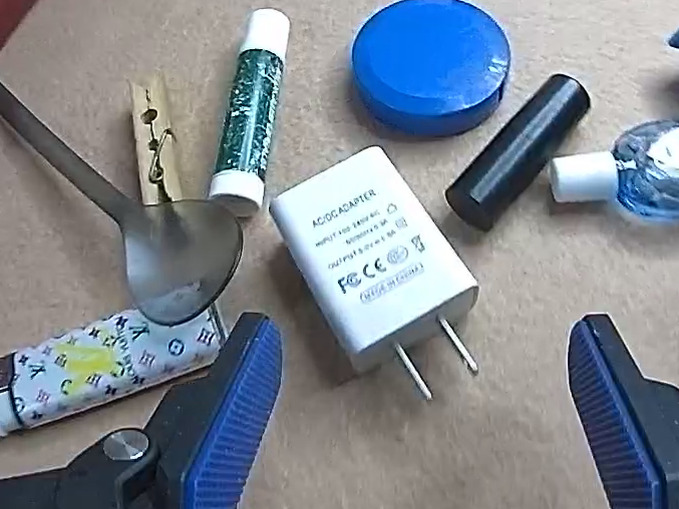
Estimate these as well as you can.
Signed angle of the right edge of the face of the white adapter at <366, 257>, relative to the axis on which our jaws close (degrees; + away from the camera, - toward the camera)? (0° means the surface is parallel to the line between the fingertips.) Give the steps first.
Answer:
Normal (right, down, forward): x=-0.15, y=-0.37, z=-0.92
Line between the fingertips: x=0.99, y=0.01, z=-0.13
Result: -2
